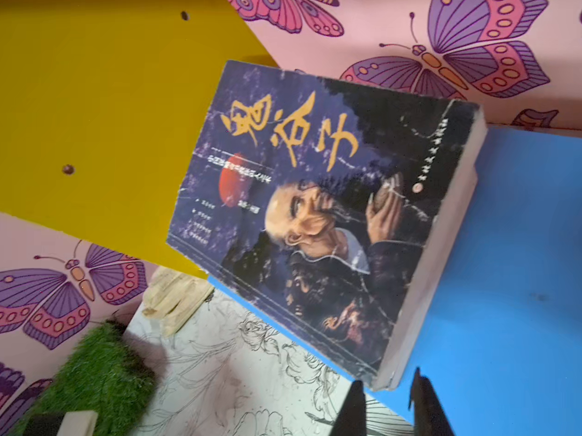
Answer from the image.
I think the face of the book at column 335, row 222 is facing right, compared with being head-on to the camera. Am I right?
No.
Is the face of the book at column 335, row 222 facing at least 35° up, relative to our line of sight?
No.
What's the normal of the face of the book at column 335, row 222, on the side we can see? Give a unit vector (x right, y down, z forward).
[-0.67, -0.27, -0.70]
